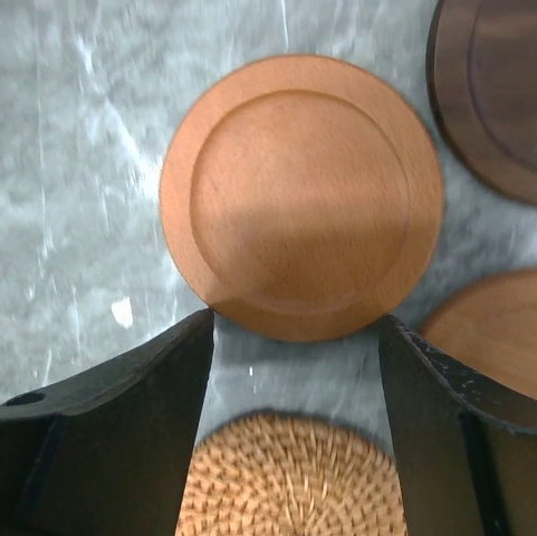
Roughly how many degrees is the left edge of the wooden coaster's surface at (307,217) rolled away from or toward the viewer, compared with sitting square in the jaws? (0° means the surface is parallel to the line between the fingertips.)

2 degrees away

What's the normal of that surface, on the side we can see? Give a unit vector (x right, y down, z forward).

x=-0.14, y=0.21, z=-0.97

